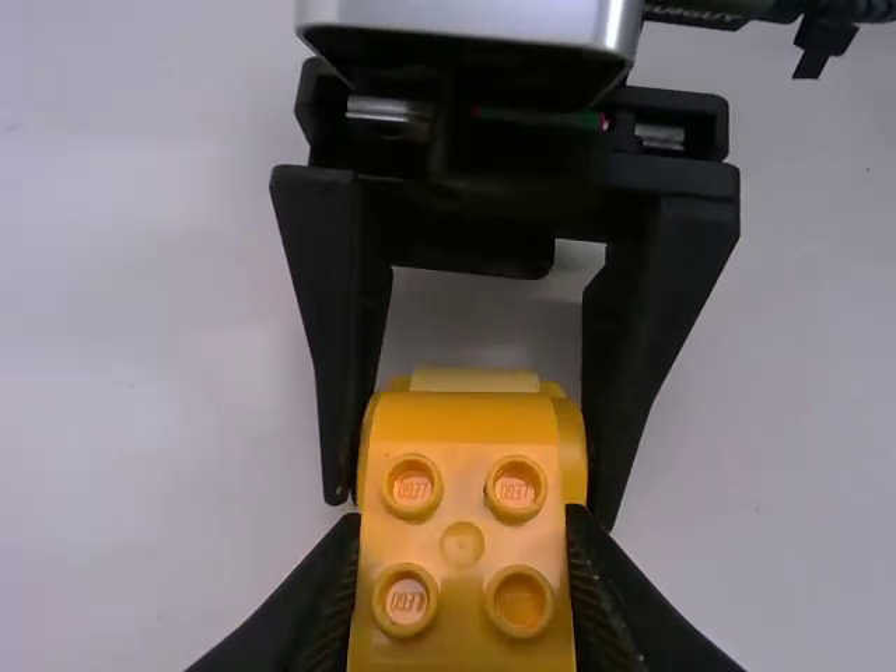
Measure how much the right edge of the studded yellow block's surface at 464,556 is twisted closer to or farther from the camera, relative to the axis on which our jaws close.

0°

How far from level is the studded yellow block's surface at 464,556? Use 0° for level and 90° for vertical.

5°

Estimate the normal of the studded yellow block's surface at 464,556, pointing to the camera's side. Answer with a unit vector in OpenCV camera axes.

(-0.02, -0.46, -0.89)

